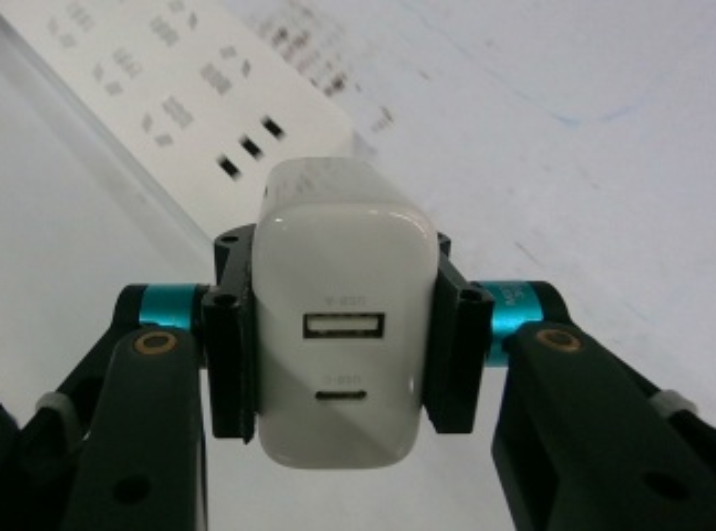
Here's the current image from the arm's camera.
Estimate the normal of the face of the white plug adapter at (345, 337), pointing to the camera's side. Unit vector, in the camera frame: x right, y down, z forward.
(0.14, 0.28, -0.95)
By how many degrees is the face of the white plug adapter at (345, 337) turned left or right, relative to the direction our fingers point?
left by 1 degree
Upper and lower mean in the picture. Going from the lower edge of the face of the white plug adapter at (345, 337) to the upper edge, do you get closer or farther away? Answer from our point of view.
closer
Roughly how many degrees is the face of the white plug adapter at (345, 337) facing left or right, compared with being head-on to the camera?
right by 7 degrees
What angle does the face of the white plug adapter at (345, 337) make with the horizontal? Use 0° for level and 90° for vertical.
31 degrees
